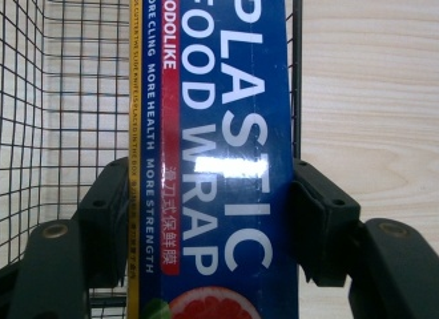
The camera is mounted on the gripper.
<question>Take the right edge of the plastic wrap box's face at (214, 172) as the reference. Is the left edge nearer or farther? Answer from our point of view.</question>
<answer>nearer</answer>
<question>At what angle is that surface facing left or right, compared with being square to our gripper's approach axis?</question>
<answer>9 degrees right</answer>
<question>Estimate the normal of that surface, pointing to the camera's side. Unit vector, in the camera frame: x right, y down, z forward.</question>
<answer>x=0.27, y=-0.15, z=-0.95</answer>
